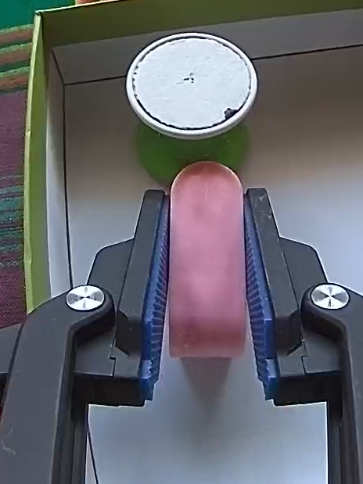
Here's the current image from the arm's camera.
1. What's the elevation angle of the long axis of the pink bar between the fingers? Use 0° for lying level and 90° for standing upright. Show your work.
Ends: lower (206, 358); upper (207, 161)
Axis, upper to lower (right, down, forward): x=-0.03, y=0.97, z=-0.23
Up: x=-0.03, y=-0.34, z=-0.94
Result: 6°
